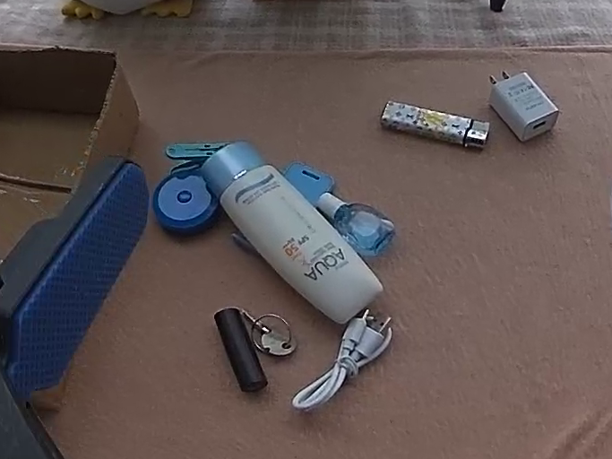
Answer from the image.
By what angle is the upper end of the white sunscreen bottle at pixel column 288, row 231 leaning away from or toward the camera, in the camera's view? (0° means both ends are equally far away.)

away by 23 deg

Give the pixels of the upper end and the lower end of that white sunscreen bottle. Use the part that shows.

column 217, row 149 and column 364, row 309

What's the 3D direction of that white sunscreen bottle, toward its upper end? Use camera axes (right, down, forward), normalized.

[-0.63, -0.69, 0.37]

